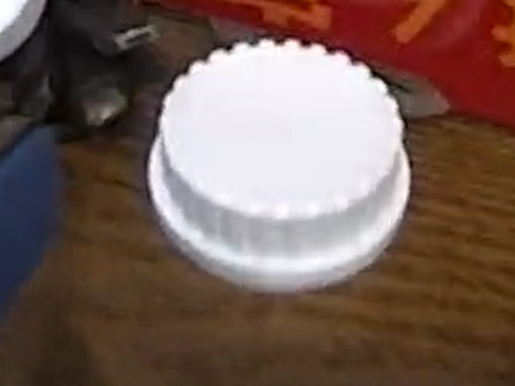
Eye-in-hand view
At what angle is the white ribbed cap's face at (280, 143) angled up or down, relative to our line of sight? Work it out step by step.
Normal (right, down, forward): [0.02, -0.58, -0.81]
Result: 38 degrees up.

